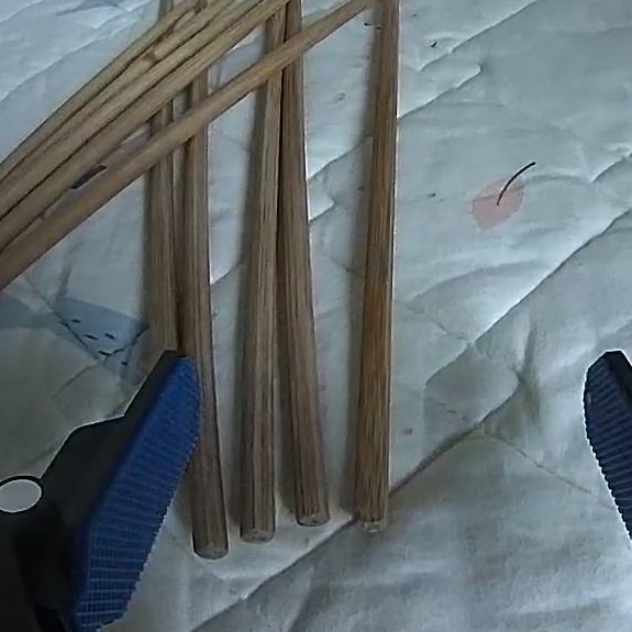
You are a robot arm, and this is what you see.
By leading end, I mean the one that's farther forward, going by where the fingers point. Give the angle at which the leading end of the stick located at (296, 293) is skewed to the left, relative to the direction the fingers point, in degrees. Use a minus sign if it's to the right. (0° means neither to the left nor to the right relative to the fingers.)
7

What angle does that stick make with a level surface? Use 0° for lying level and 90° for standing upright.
1°

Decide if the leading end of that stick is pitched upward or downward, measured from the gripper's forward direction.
Up

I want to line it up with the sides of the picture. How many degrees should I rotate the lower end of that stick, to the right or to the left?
Turn it left by 2°

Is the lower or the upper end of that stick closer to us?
Lower

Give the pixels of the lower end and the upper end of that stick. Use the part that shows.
(309, 525) and (292, 60)

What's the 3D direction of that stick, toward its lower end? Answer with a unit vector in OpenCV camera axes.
(0.05, 0.83, -0.55)

